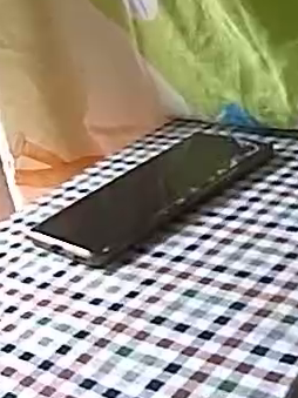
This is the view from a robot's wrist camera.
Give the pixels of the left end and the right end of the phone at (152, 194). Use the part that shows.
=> (44, 259) and (263, 133)
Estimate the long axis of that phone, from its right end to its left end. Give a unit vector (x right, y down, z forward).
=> (-0.76, 0.42, -0.50)
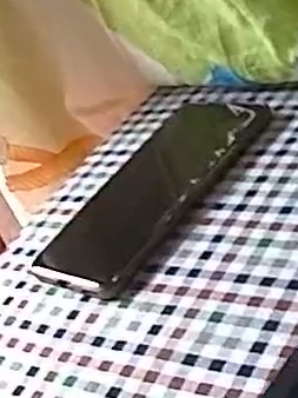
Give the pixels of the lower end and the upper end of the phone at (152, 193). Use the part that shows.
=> (57, 299) and (253, 91)
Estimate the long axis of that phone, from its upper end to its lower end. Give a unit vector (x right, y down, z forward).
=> (-0.62, 0.62, -0.47)
